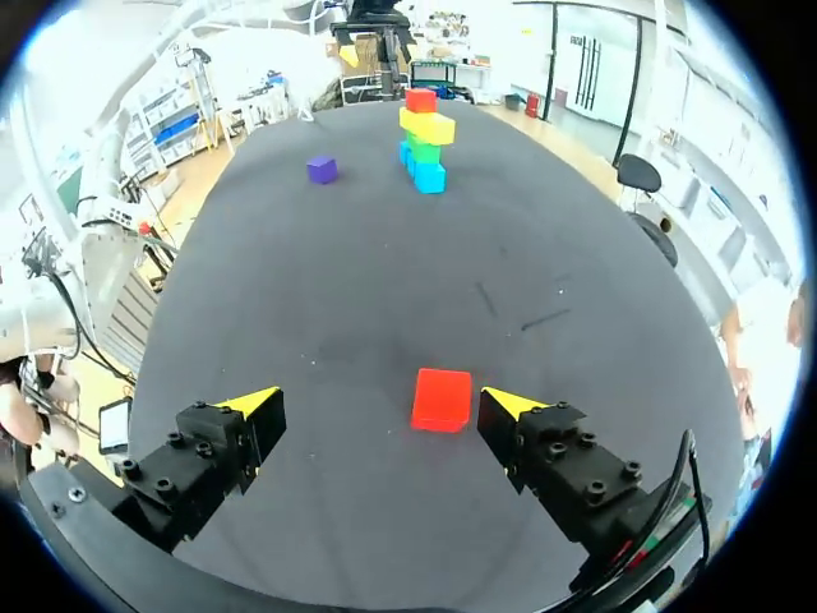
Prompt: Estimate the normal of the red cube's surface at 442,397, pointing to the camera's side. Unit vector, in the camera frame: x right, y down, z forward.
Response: (-0.01, -0.54, -0.84)

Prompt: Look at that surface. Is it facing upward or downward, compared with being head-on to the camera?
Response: Up.

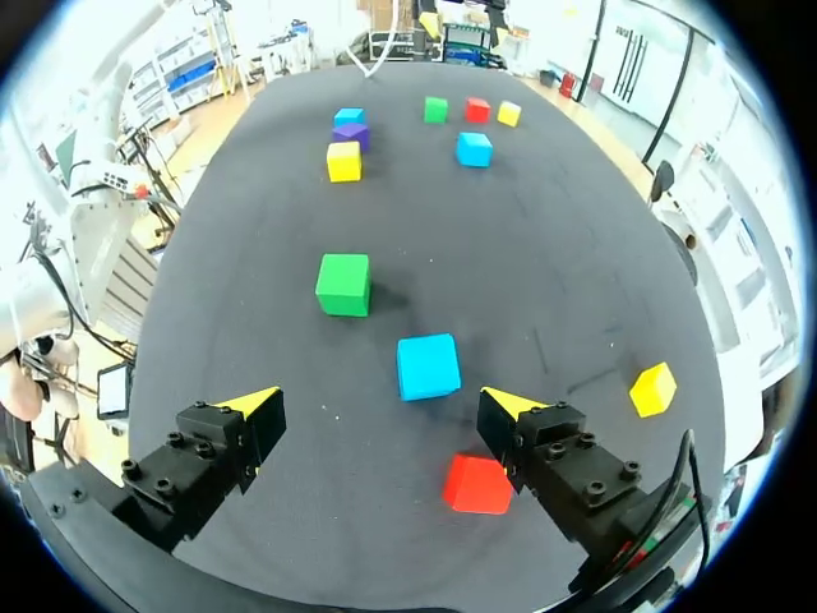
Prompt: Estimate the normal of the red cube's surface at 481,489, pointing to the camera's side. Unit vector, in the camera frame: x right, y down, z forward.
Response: (0.03, -0.43, -0.90)

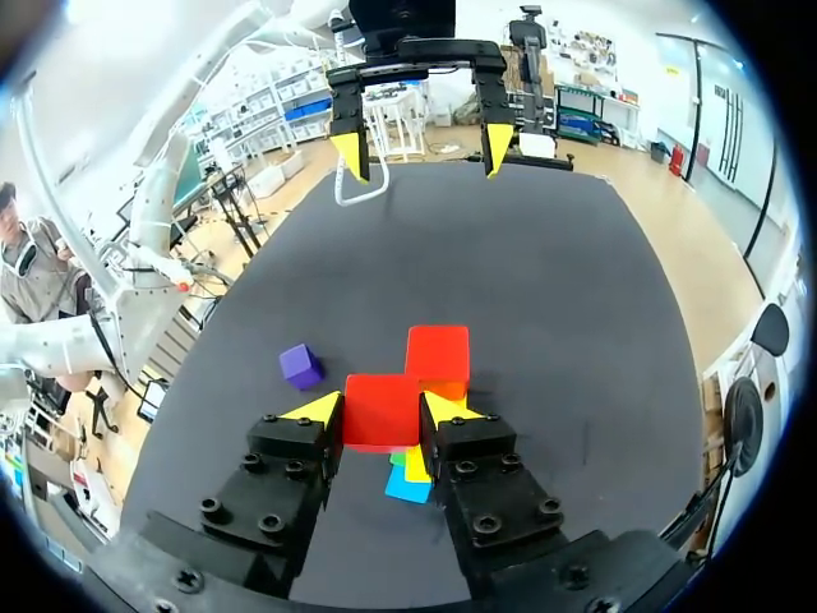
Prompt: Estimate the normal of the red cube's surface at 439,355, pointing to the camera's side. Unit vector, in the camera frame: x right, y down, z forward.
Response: (-0.13, -0.62, -0.77)

